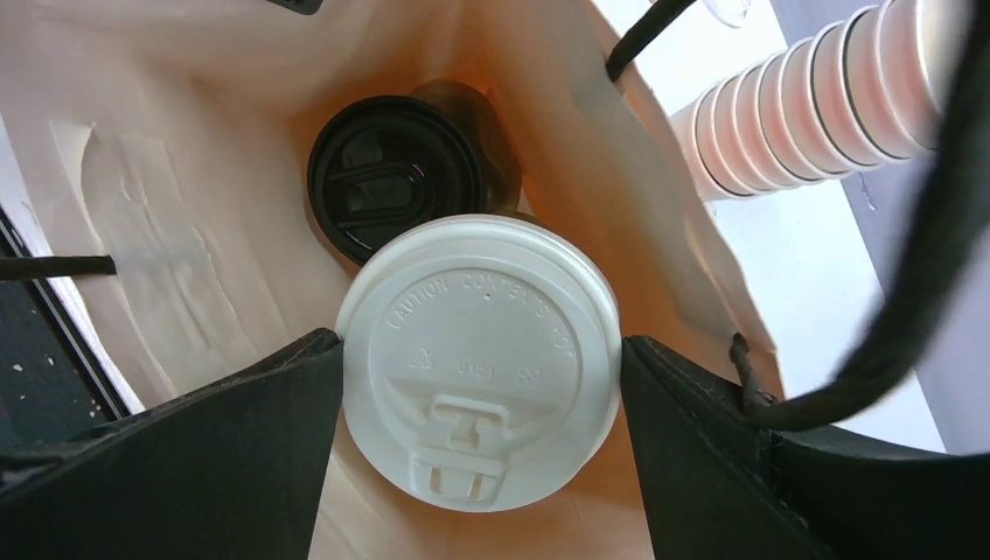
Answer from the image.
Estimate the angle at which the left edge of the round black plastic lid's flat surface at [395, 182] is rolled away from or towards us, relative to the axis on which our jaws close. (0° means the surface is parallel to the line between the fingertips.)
2° away from us.
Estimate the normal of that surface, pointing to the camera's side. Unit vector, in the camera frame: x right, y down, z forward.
[-0.02, 0.22, -0.98]
